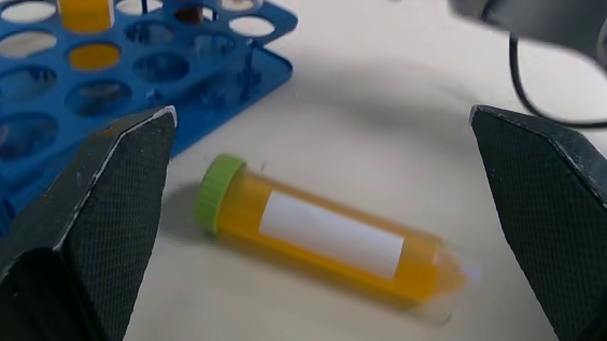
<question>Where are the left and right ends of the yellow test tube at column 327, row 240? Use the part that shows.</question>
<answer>column 197, row 194 and column 474, row 292</answer>
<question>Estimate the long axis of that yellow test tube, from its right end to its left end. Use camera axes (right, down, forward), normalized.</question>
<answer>(-0.95, -0.30, 0.11)</answer>
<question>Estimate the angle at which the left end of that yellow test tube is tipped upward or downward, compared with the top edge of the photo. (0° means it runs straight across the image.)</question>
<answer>Up by 20°.</answer>
